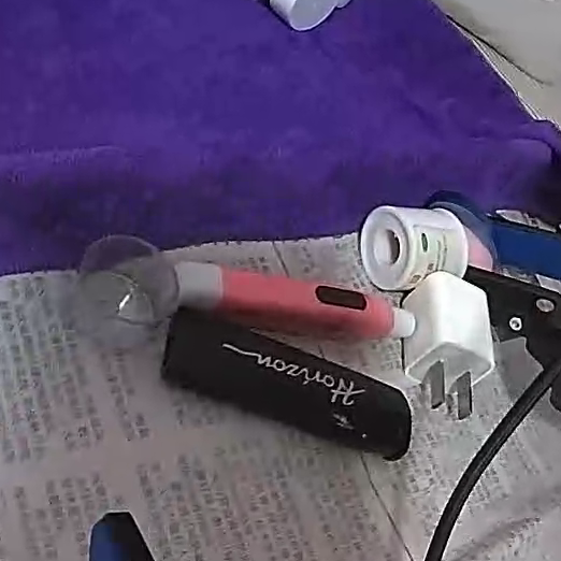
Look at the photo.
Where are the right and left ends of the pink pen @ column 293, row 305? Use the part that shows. column 413, row 331 and column 170, row 282
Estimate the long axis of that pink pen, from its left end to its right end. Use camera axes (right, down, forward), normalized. [0.87, 0.17, 0.47]
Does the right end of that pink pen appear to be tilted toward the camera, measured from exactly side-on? Nope.
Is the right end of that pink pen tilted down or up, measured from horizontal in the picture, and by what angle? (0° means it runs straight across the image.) 11 degrees down.
